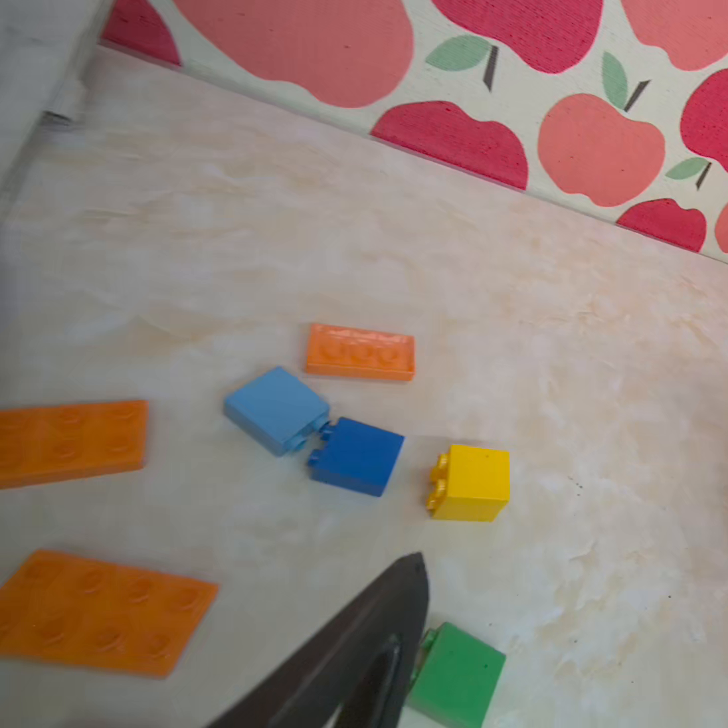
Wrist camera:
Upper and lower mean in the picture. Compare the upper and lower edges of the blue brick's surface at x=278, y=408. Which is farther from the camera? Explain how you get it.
Normal (right, down, forward): (0.15, -0.57, -0.81)
Result: Upper
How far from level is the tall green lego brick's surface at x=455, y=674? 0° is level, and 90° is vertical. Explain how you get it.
Normal (right, down, forward): (0.15, -0.53, -0.84)
Up: (0.16, -0.57, -0.80)
Result: 3°
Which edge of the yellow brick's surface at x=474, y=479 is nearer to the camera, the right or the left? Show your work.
Normal (right, down, forward): (0.14, -0.56, -0.81)
Result: Left
